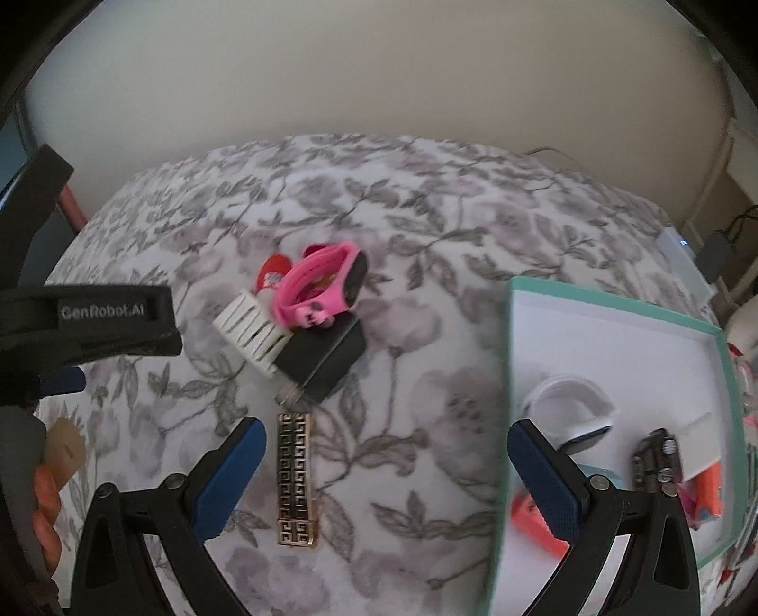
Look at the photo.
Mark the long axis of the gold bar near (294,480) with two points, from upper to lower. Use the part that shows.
(292,412) and (299,547)
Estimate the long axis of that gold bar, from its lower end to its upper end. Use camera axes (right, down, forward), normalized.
(-0.09, -0.82, 0.57)
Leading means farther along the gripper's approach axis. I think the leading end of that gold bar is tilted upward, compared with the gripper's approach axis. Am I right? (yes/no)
yes
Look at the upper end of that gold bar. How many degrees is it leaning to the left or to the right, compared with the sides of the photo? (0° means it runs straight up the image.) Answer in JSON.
{"direction": "left", "degrees": 3}
